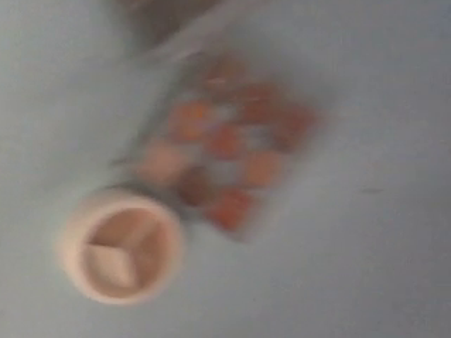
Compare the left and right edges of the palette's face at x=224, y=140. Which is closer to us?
left
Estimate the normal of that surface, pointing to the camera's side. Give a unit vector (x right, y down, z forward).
(0.59, 0.21, -0.78)
